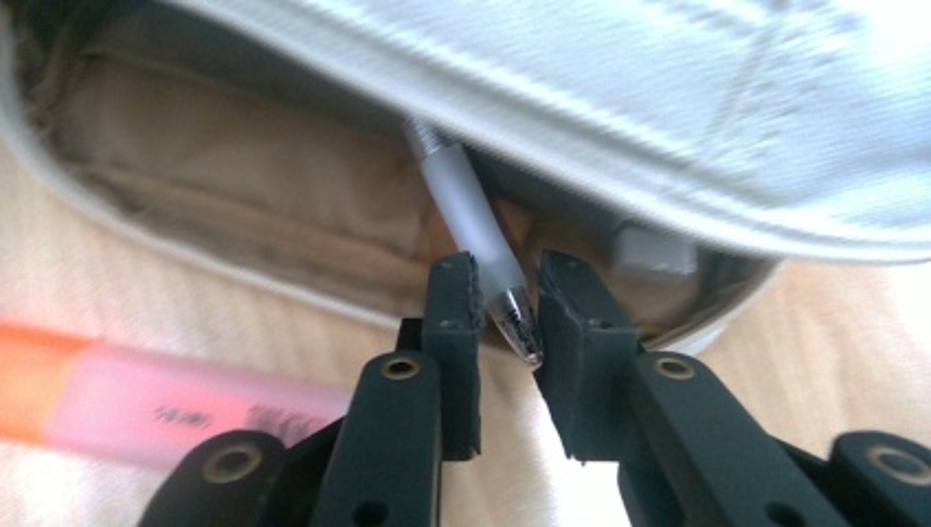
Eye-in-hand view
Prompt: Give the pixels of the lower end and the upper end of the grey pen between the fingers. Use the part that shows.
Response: (x=540, y=364) and (x=419, y=114)

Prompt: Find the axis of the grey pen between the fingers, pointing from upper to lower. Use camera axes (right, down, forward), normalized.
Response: (0.39, 0.86, -0.33)

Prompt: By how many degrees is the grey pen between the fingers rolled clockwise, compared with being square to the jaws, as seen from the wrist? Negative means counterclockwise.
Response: -29

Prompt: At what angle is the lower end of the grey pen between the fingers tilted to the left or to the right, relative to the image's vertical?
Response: 26 deg right

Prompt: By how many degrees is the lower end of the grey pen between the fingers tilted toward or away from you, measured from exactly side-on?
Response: 23 deg toward

